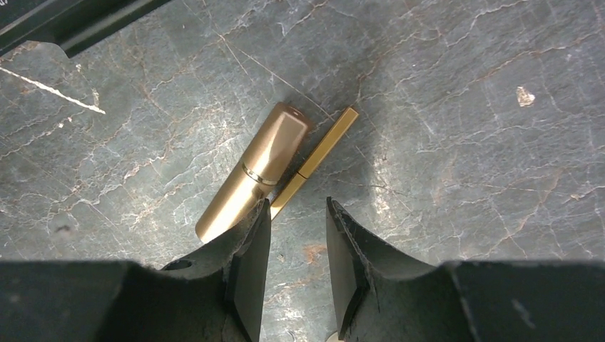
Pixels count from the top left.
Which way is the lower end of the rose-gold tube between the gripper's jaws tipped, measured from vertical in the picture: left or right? left
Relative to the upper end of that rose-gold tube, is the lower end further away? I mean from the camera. yes
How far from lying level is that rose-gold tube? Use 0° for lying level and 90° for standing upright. 4°
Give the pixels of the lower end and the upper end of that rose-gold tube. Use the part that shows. (203, 242) and (299, 112)
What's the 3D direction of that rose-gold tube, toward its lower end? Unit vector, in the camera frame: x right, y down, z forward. (-0.60, 0.75, 0.29)
